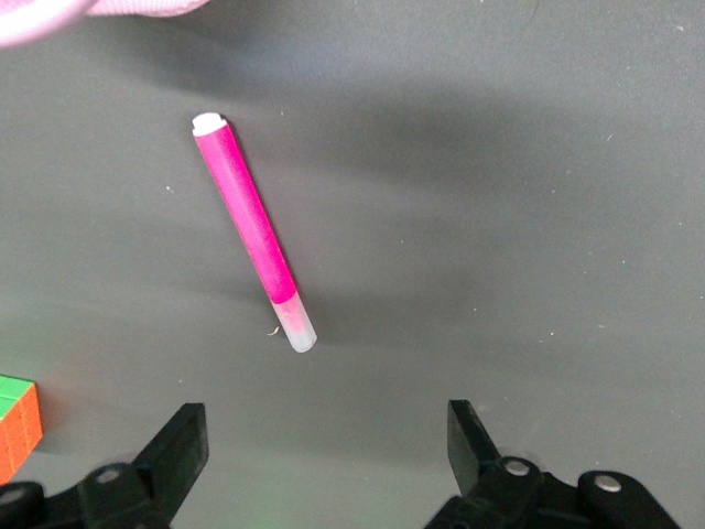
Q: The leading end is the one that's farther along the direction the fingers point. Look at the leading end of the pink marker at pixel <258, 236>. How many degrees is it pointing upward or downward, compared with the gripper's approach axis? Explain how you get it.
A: Ends: lower <307, 350>; upper <205, 113>
Axis, upper to lower (right, down, forward): [0.26, 0.82, 0.50]
Fingers: [0.01, -0.08, 1.00]
Result: Downward by 63°.
